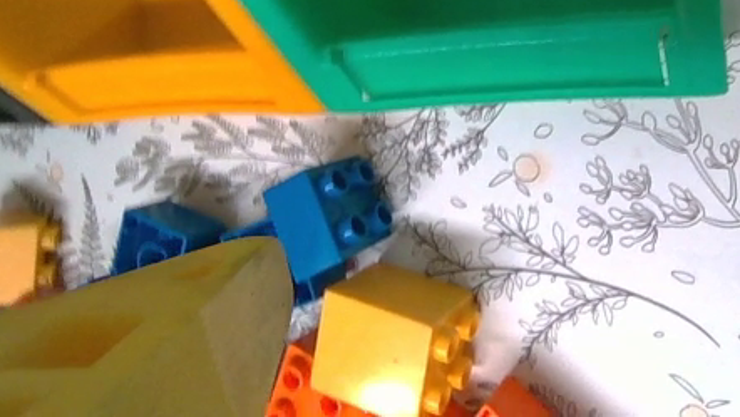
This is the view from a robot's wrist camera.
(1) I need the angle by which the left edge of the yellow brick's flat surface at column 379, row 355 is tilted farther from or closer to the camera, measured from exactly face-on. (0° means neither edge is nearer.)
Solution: farther from the camera by 33°
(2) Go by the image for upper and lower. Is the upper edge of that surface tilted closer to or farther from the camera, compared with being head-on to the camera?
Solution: closer to the camera
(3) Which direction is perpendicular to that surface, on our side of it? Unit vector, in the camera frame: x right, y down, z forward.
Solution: [-0.53, 0.17, -0.83]
